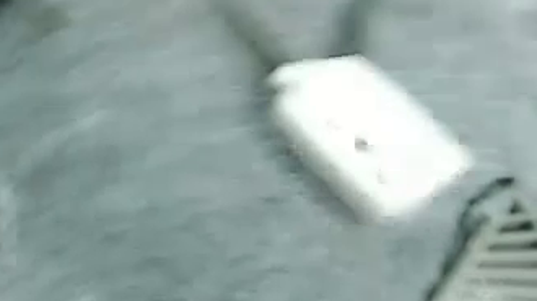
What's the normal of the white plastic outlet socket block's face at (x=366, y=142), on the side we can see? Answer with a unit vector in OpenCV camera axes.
(0.11, -0.23, -0.97)
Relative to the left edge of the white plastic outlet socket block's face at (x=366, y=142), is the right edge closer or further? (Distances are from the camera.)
Further.
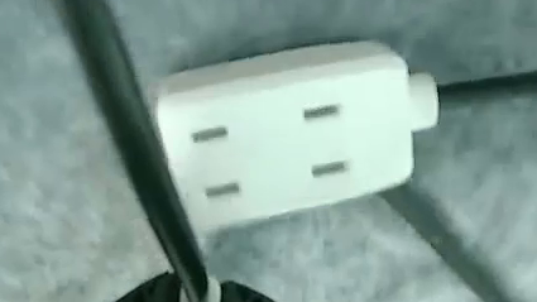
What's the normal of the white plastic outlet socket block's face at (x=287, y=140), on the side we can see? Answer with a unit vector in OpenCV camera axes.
(0.12, 0.39, -0.91)
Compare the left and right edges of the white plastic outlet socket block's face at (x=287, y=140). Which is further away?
Right.
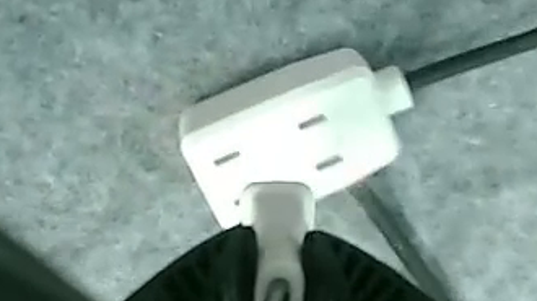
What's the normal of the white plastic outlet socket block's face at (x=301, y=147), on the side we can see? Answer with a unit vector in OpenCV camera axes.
(0.14, 0.38, -0.91)
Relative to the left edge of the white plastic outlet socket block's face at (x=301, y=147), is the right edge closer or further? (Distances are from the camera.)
Further.
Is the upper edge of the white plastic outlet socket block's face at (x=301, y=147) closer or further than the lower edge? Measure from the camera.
Closer.
